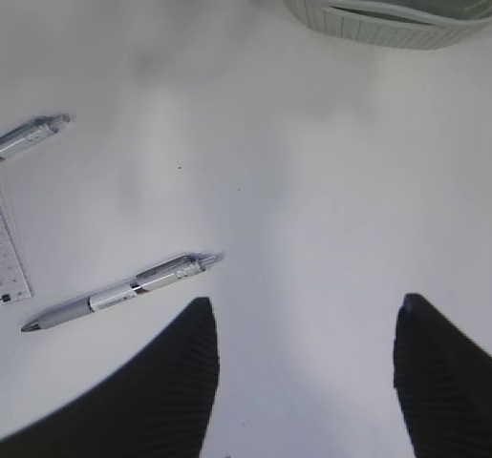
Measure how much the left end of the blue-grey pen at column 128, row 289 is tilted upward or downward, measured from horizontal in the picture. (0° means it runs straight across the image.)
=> downward by 21 degrees
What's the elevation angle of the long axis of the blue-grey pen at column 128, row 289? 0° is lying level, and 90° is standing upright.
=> 1 degree
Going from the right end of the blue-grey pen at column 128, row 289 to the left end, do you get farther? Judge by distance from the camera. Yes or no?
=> yes
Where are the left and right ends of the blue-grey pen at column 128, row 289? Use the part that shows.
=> column 21, row 331 and column 220, row 254
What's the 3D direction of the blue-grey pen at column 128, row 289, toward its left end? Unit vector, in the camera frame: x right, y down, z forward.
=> (-0.92, 0.36, 0.14)
